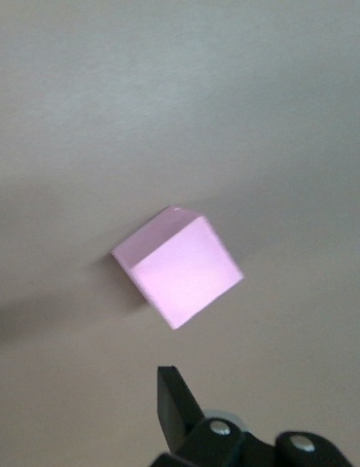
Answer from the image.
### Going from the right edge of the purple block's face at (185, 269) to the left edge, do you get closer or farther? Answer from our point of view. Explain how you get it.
Normal (right, down, forward): [0.35, 0.19, -0.92]
Result: Closer.

